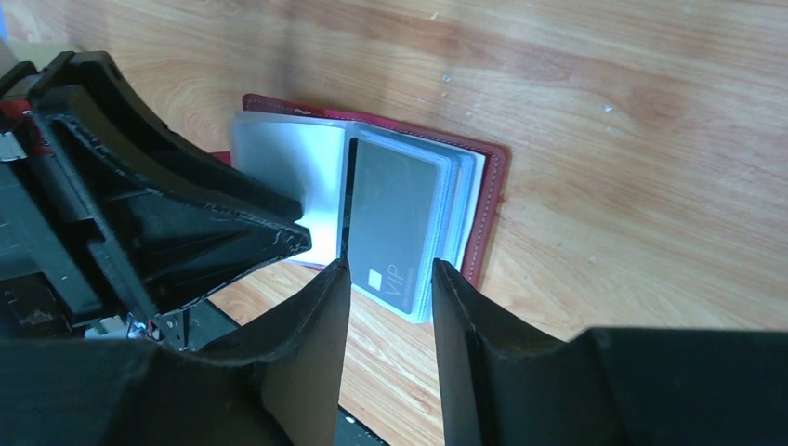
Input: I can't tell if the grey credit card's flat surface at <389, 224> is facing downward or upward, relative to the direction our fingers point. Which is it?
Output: Up.
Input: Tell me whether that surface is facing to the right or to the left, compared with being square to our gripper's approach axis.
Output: Left.
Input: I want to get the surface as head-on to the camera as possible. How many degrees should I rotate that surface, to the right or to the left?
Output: Turn it right by 36°.
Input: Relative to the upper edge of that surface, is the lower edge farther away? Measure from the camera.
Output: Yes.
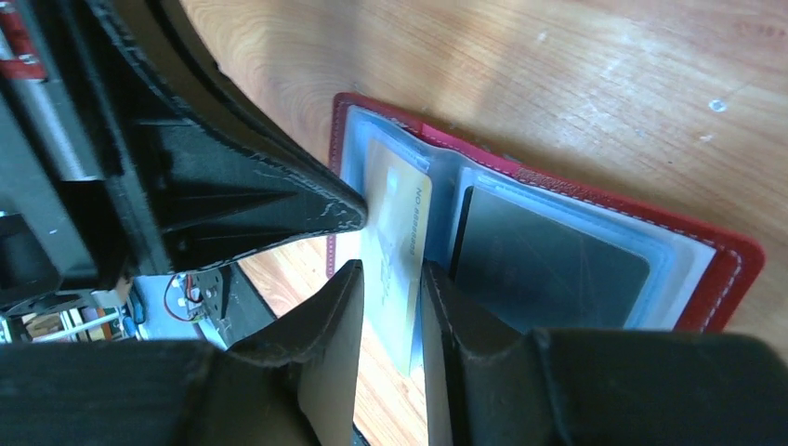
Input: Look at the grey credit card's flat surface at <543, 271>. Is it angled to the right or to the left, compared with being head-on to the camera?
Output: Left.
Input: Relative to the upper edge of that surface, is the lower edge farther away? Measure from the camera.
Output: Yes.
